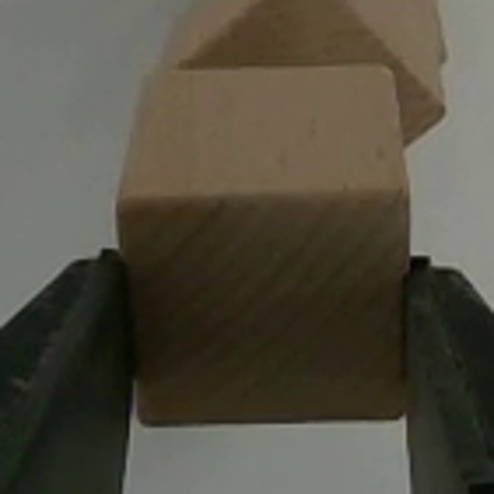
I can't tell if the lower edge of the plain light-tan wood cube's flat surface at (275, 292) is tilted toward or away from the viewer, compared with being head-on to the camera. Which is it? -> Away
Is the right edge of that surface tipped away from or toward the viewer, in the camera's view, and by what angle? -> 4 deg toward
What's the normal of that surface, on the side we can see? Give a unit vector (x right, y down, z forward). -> (-0.08, 0.47, -0.88)
